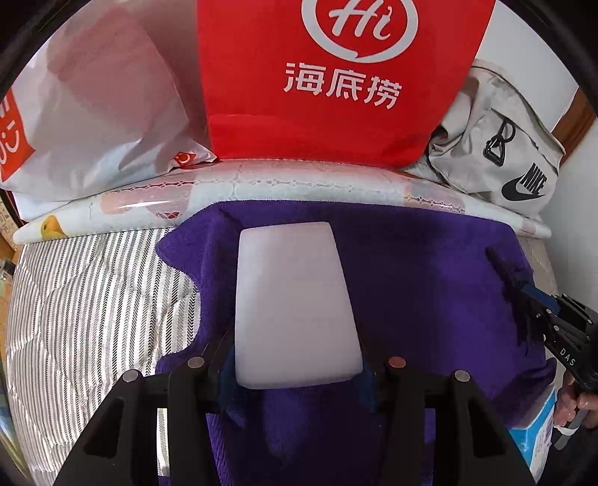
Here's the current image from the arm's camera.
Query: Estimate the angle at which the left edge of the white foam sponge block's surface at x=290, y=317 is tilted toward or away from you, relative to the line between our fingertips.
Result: 4 degrees away
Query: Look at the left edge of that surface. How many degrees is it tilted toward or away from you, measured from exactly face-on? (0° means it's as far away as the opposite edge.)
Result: 4 degrees away
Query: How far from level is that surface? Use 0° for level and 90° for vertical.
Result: 17 degrees
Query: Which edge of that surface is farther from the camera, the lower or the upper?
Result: upper
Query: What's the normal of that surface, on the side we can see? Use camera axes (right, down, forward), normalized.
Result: x=-0.04, y=-0.67, z=-0.74
